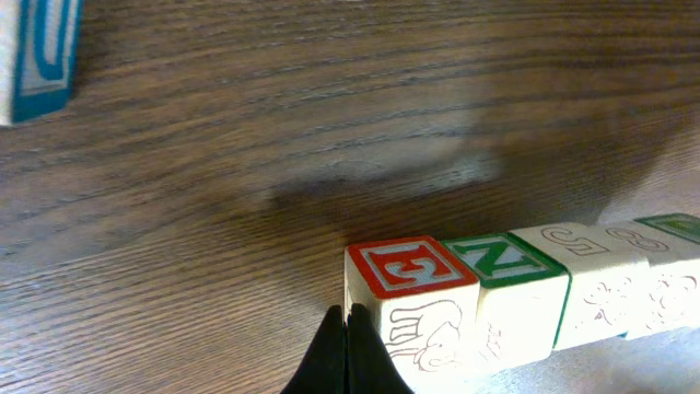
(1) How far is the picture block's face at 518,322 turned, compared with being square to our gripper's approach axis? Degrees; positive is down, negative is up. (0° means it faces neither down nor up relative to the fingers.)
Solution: -8
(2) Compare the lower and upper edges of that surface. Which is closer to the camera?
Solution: the upper edge
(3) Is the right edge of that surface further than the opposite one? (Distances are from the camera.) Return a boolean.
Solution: true
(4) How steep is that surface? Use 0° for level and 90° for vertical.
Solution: 7 degrees
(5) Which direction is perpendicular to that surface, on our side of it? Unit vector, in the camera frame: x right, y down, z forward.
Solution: x=0.28, y=0.30, z=-0.91
